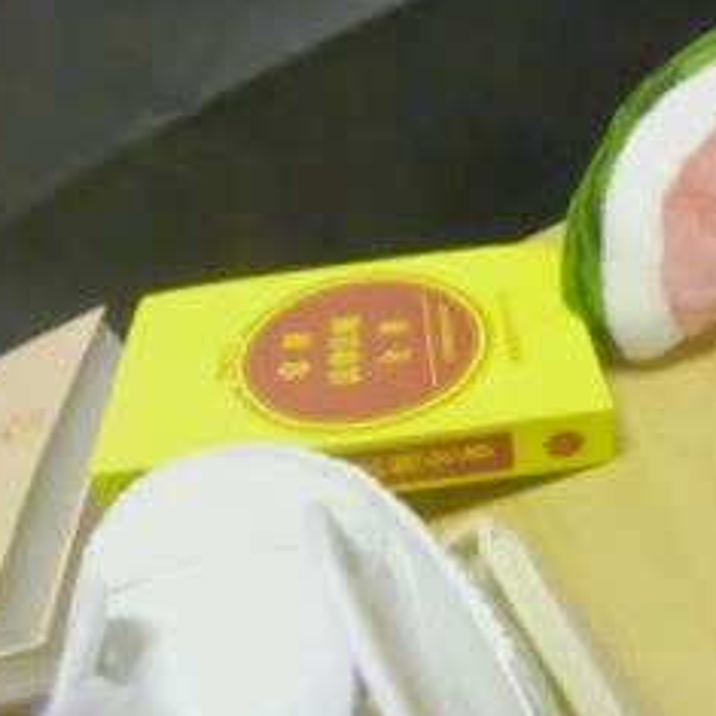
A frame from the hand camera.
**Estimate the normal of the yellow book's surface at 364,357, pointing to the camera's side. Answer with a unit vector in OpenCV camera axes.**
(-0.15, -0.72, -0.68)

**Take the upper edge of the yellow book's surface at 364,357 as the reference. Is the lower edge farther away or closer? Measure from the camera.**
closer

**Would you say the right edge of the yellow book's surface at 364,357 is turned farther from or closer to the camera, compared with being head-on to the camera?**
closer

